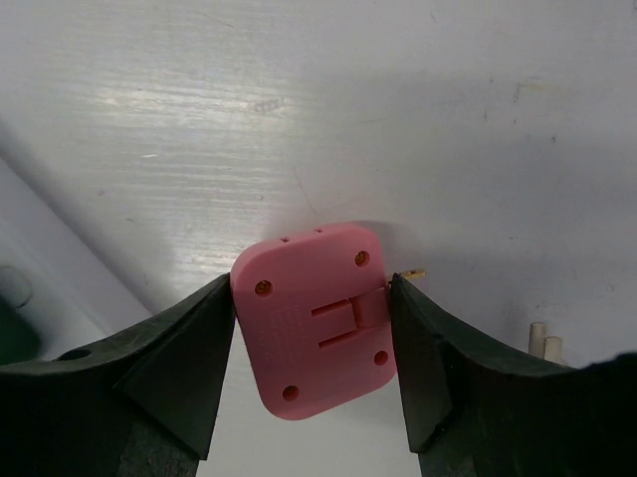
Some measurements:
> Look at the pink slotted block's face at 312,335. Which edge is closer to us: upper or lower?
Upper
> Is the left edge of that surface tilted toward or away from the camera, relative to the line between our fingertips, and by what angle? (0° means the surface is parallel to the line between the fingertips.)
16 deg toward
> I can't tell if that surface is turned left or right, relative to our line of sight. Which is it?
Right
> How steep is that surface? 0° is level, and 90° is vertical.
21 deg
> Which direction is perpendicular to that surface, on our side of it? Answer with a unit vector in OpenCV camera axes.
(0.24, 0.14, -0.96)
